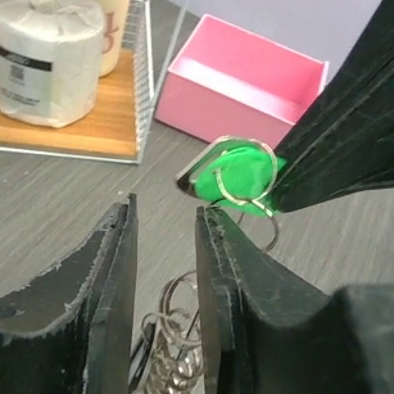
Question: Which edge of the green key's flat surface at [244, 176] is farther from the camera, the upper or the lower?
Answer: lower

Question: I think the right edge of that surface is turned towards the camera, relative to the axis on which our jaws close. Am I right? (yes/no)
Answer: no

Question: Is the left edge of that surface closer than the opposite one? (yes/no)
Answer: yes

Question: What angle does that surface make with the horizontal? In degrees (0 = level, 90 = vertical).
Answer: 73 degrees

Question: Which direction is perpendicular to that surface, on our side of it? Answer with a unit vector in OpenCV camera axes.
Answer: x=0.41, y=0.59, z=-0.70

